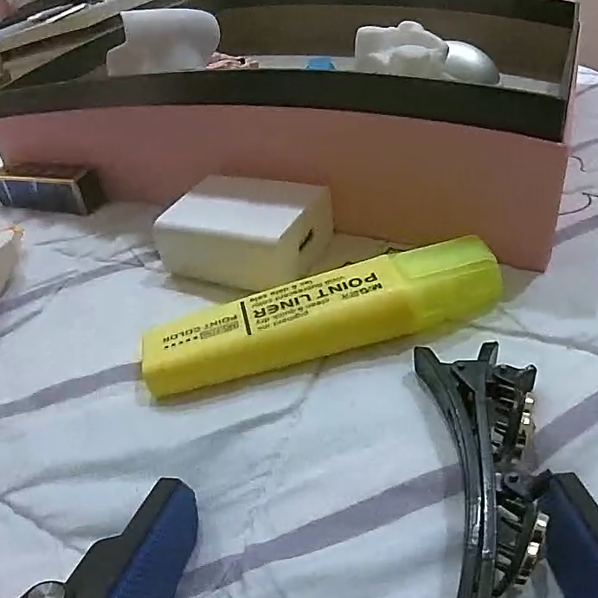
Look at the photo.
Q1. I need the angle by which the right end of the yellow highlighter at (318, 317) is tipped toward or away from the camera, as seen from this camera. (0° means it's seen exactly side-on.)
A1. 5° away from the camera

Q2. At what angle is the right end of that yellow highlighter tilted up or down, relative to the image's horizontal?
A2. 17° up

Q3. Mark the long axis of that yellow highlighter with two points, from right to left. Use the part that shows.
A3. (498, 265) and (140, 372)

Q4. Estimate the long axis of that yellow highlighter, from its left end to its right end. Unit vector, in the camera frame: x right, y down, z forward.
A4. x=0.96, y=-0.28, z=0.05

